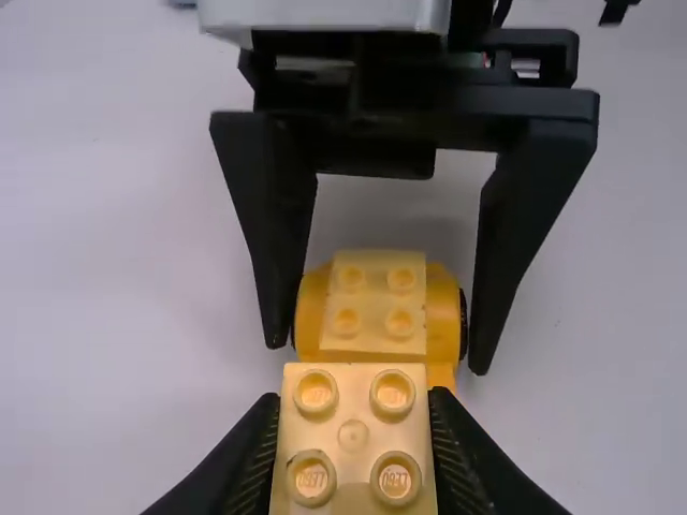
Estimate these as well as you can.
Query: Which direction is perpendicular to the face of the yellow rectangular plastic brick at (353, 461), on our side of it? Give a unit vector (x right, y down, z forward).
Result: (-0.07, -0.61, -0.79)
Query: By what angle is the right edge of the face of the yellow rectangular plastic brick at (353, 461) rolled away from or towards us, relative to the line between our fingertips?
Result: Towards by 3°.
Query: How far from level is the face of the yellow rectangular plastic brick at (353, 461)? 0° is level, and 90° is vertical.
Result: 1°.
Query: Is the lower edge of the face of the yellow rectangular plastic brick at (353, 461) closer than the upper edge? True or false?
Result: True.
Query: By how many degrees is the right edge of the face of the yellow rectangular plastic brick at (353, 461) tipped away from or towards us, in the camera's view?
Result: Towards by 3°.
